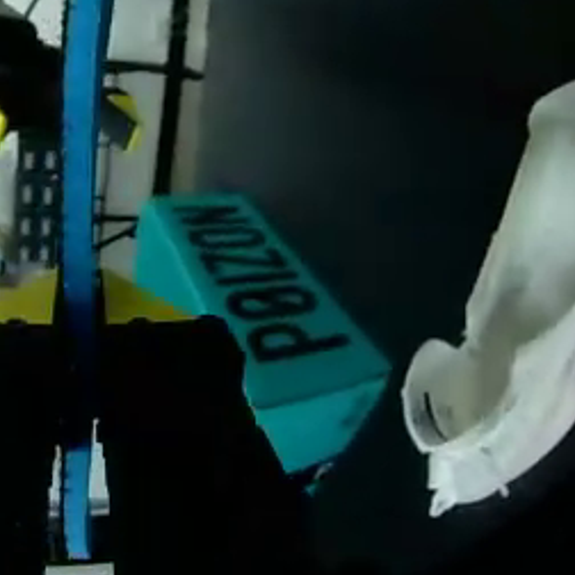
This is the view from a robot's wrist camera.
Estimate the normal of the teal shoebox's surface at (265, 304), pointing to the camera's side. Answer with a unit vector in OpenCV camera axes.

(0.24, -0.80, -0.55)

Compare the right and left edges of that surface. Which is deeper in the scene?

The right edge

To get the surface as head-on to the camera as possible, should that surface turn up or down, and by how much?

Turn it down by 53°

